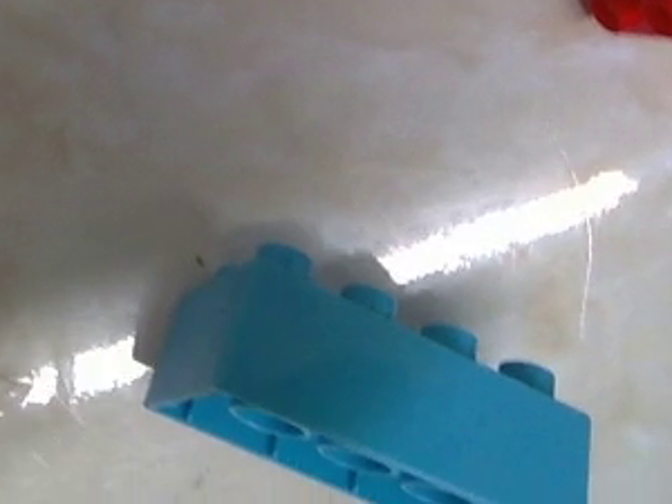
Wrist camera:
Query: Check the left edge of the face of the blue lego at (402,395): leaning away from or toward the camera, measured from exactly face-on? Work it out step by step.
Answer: Normal (right, down, forward): (0.51, -0.12, -0.85)
Result: toward
